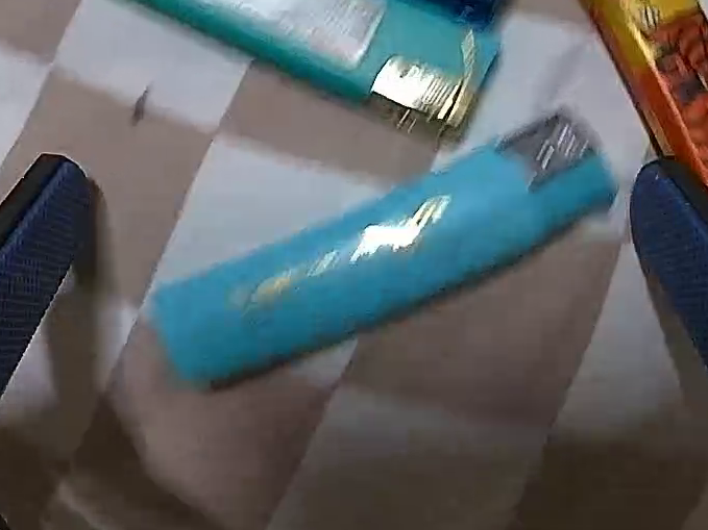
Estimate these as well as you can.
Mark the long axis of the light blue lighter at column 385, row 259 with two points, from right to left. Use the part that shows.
column 596, row 146 and column 163, row 349
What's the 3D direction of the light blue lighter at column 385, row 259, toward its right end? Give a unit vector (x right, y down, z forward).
(0.90, -0.43, -0.07)
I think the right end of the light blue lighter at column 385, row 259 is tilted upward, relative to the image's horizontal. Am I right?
Yes
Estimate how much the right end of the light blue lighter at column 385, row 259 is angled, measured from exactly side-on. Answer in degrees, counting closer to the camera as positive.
2
